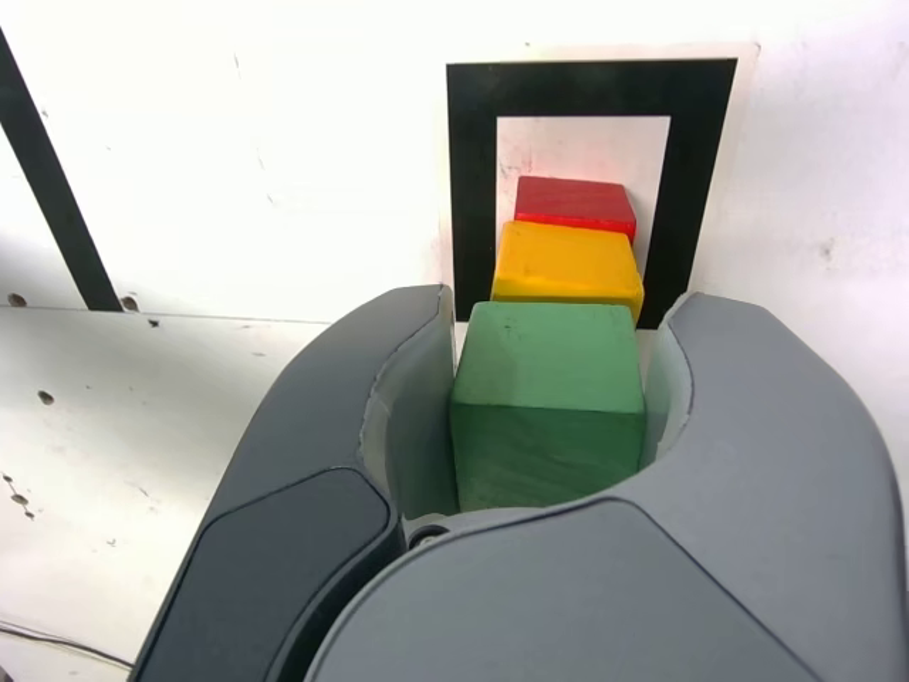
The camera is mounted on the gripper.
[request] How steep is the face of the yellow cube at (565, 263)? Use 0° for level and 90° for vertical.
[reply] 86 degrees
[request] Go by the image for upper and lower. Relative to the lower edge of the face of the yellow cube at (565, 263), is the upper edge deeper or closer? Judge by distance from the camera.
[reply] deeper
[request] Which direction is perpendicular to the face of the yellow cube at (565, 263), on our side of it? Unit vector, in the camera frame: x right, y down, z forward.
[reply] x=0.03, y=-0.79, z=-0.61
